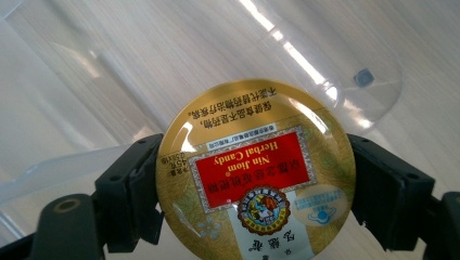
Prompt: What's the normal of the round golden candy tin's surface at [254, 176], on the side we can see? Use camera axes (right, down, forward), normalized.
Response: [-0.01, 0.03, -1.00]

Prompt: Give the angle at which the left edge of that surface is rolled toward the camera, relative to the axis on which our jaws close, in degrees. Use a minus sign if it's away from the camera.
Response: -1

